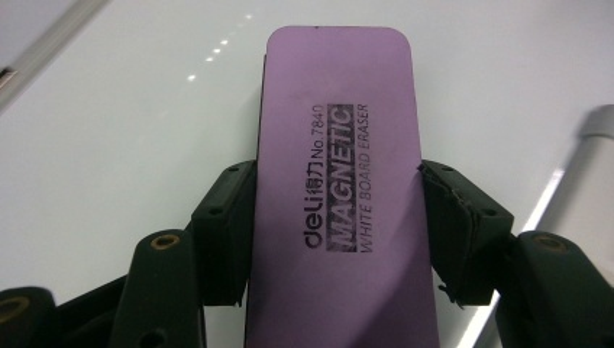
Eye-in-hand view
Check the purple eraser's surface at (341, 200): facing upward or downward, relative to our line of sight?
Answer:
upward
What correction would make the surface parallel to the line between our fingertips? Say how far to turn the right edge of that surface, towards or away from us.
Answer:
0 deg
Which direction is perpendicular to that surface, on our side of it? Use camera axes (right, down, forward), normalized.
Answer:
x=-0.01, y=-0.30, z=-0.95
